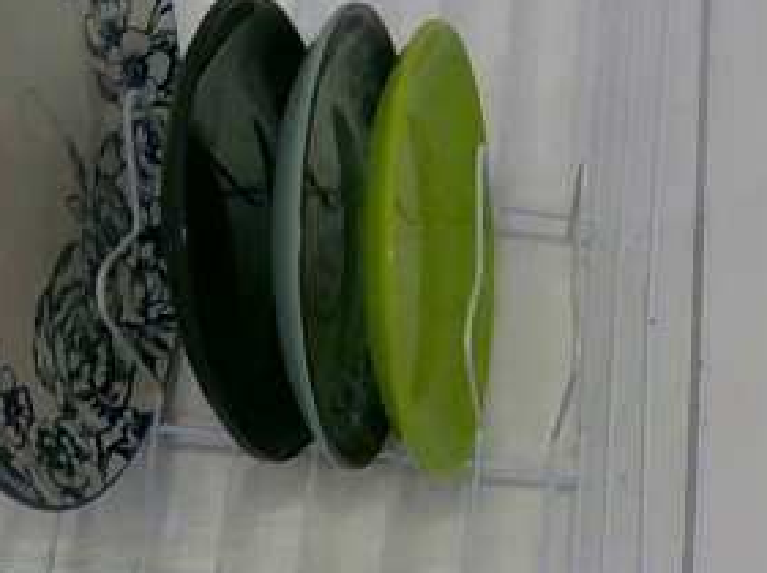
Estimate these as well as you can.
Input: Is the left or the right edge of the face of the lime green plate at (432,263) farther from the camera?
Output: right
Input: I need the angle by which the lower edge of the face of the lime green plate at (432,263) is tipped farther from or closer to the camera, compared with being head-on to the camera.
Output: 2 degrees farther
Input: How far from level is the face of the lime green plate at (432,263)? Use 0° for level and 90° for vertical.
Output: 68 degrees
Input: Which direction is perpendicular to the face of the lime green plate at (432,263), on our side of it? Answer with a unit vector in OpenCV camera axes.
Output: (0.94, 0.01, -0.35)
